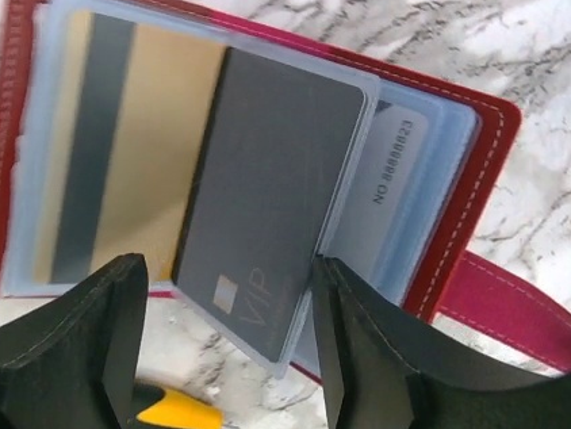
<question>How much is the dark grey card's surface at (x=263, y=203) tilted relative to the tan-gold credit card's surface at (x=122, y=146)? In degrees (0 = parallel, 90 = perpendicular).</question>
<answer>72 degrees</answer>
